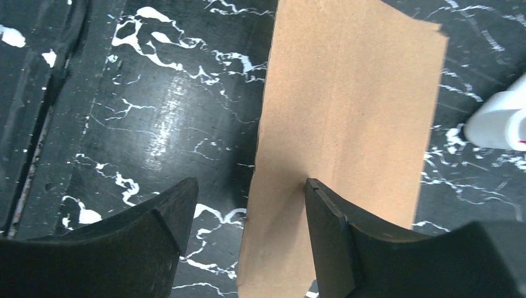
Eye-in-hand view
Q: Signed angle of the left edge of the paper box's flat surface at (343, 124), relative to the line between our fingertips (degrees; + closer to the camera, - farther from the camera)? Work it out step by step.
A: Normal (right, down, forward): [0.40, 0.13, -0.91]
Line between the fingertips: [1.00, -0.01, 0.01]
Result: 23
